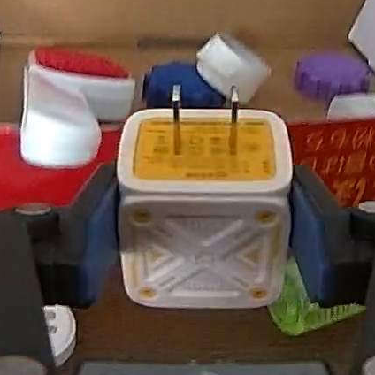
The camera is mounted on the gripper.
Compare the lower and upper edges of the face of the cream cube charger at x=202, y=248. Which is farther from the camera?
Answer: lower
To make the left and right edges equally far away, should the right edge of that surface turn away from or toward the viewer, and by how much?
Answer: turn it 1 degree toward the viewer
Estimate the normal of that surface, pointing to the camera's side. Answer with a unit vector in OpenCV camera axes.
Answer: x=0.00, y=0.58, z=-0.82
